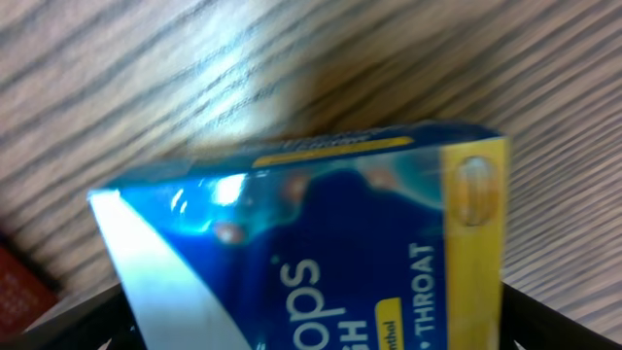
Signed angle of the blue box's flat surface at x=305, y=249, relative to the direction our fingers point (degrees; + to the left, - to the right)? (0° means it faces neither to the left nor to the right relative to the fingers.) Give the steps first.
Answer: Normal (right, down, forward): x=-0.02, y=0.25, z=-0.97
Fingers: x=0.00, y=-0.42, z=0.91
Result: 1
